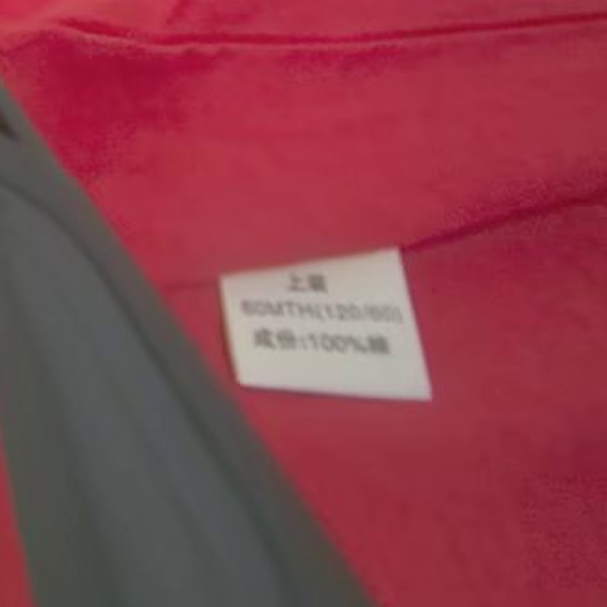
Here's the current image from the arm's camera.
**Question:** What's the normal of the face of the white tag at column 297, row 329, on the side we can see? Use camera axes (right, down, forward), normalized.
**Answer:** [0.18, -0.60, -0.77]

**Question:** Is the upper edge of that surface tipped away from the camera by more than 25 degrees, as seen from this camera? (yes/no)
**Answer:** Yes.

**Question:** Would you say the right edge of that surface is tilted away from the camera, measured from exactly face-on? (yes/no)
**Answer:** Yes.

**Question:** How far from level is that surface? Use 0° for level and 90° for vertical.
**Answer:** 14 degrees.

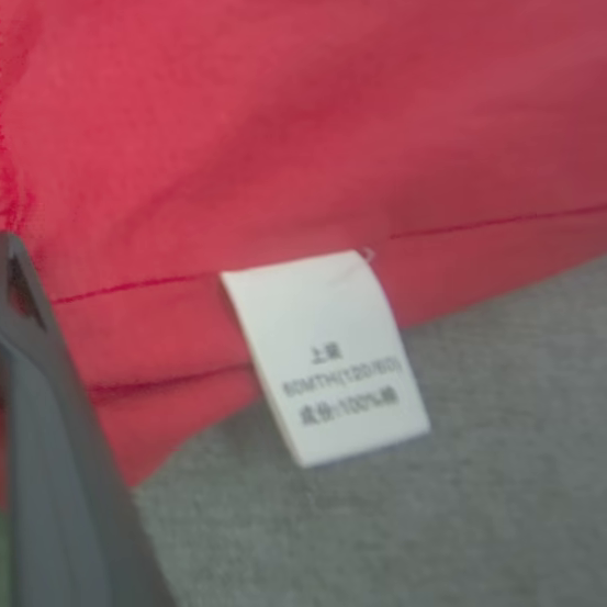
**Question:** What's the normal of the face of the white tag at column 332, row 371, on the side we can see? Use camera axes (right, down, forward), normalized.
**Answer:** [0.41, -0.40, -0.82]

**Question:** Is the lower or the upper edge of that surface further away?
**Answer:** Upper.

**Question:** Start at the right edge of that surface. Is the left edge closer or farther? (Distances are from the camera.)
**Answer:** Closer.

